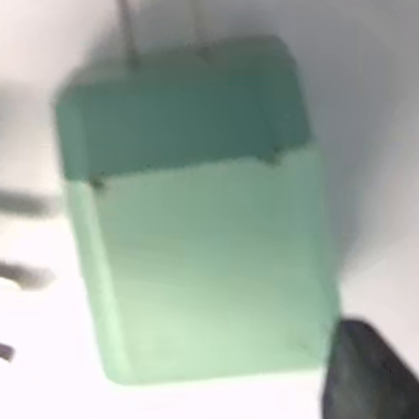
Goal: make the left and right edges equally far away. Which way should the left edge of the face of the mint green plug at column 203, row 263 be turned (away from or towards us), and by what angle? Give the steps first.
Normal (right, down, forward): x=0.01, y=0.27, z=-0.96
Result: 0°
